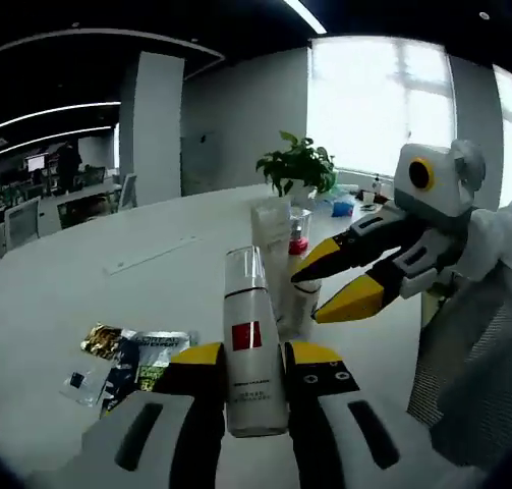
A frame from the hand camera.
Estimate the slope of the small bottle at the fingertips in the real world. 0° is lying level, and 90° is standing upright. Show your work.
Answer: Ends: upper 244,247; lower 259,436
Axis, lower to upper (right, down, forward): x=-0.08, y=-0.64, z=0.76
Up: x=0.02, y=-0.91, z=-0.40
Result: 16°
